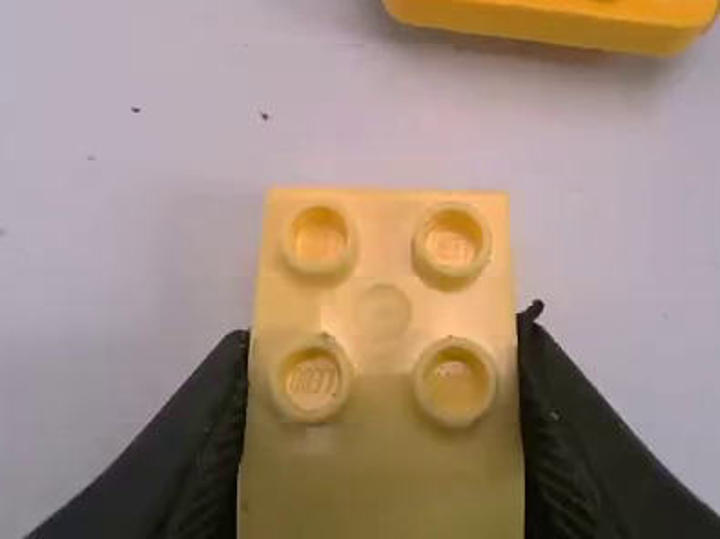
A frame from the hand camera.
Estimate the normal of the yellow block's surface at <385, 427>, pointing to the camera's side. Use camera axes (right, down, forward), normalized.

(-0.03, -0.16, -0.99)

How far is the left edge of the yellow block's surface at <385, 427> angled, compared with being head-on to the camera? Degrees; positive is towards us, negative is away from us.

0

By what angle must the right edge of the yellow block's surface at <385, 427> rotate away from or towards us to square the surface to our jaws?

0 degrees

